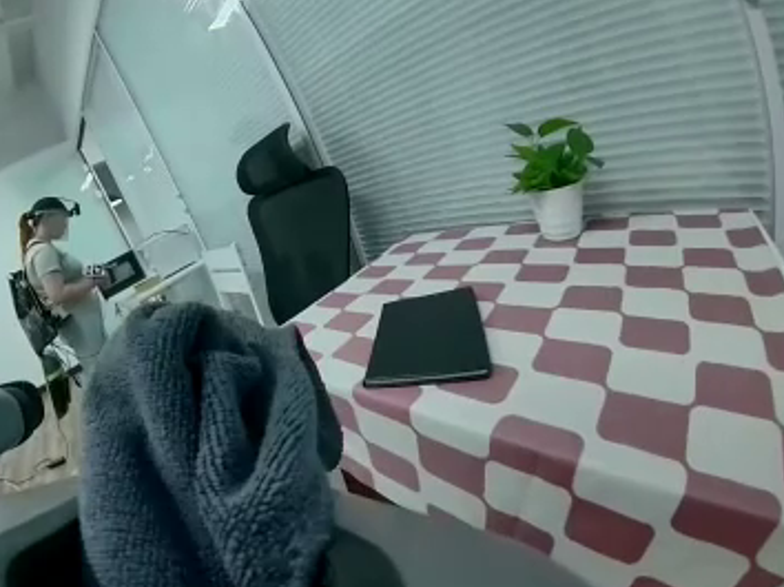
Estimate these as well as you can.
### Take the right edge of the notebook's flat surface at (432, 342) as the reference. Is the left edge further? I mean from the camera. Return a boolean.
True

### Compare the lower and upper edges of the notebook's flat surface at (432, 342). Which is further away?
Upper

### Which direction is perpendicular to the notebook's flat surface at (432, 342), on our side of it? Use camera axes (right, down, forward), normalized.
x=-0.24, y=-0.88, z=-0.40

